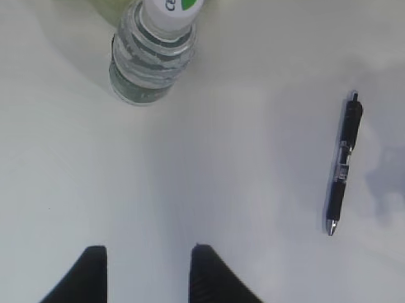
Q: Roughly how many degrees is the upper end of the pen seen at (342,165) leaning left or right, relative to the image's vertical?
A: Right by 11 degrees
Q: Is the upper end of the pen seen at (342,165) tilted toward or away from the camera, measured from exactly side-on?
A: Away from the camera
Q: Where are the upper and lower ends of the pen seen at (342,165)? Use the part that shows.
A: (357,92) and (328,235)
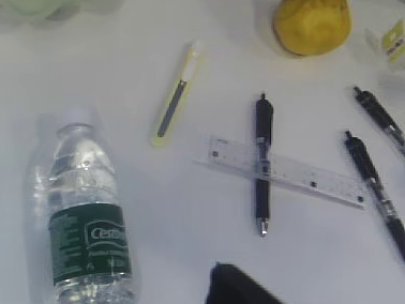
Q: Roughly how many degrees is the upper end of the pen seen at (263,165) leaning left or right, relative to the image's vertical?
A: Right by 1 degree
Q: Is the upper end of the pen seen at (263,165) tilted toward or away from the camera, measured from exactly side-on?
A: Away from the camera
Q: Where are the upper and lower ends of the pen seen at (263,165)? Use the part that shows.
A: (264,93) and (262,236)
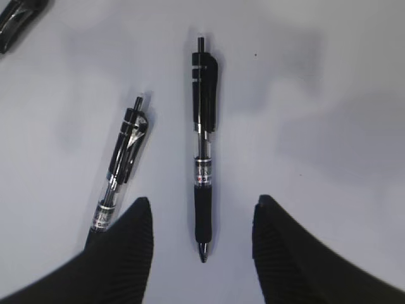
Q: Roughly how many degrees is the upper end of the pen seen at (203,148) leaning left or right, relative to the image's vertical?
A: Right by 1 degree
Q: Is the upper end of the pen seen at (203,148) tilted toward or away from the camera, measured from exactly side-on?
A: Toward the camera
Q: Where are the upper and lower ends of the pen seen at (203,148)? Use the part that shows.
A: (204,37) and (202,262)
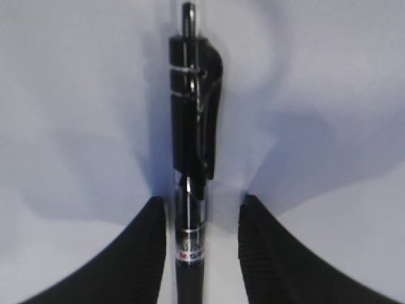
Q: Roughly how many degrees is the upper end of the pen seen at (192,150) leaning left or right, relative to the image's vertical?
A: Right by 1 degree
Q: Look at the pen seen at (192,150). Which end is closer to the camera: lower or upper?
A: The upper end
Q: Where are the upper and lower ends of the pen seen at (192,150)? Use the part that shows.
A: (195,2) and (189,303)
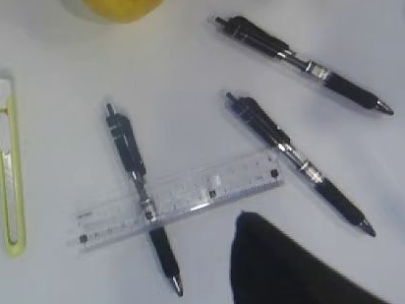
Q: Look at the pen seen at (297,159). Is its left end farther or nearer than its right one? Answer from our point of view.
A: Nearer
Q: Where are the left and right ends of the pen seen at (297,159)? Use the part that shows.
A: (229,92) and (374,235)
